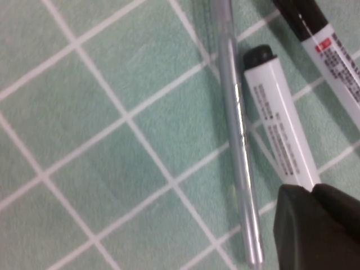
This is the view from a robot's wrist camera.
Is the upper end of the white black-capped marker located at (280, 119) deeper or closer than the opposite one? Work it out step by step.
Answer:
Ends: upper (256, 47); lower (306, 192)
Axis, lower to upper (right, down, forward): (-0.36, -0.93, -0.13)
Result: Closer
